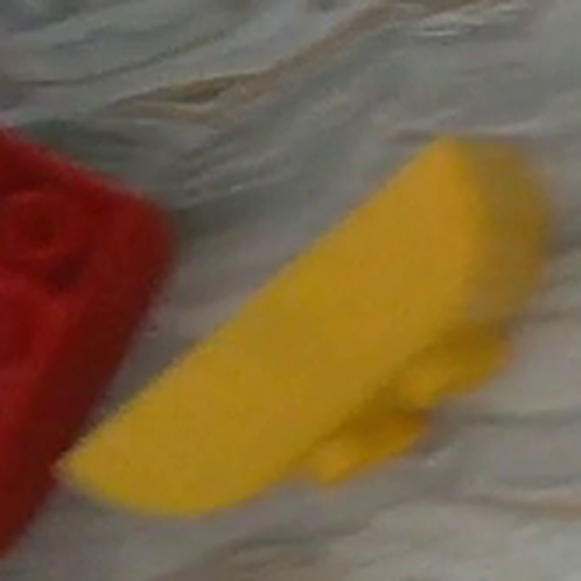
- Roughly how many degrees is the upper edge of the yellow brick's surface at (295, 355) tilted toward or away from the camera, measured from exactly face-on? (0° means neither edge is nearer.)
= Toward by 6°
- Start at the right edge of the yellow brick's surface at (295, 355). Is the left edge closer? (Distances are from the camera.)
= No
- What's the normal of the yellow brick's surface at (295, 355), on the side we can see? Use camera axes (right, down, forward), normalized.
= [-0.40, 0.05, -0.92]
